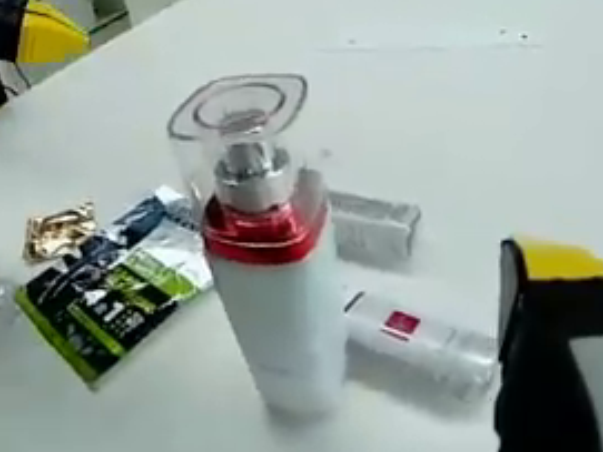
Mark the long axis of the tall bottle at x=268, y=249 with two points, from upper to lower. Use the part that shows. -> x=221, y=79 and x=315, y=414
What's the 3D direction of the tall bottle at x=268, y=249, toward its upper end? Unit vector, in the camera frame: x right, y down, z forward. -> (-0.19, -0.80, -0.56)
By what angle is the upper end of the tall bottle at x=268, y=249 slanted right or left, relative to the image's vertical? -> 16 degrees left
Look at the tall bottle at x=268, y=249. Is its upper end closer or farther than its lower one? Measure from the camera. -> Closer
